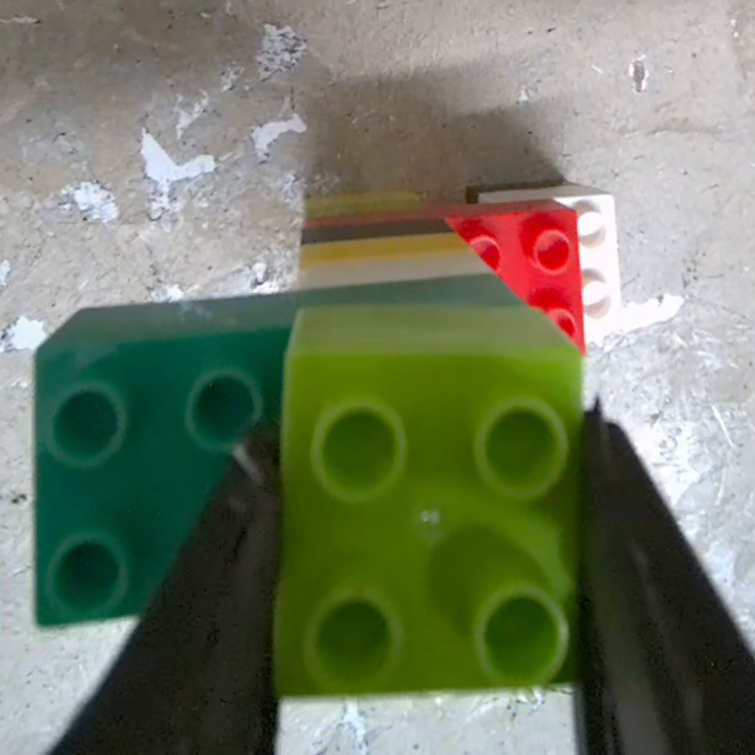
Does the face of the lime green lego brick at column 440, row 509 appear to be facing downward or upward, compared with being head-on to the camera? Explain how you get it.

Normal (right, down, forward): x=-0.02, y=0.27, z=-0.96
Result: down

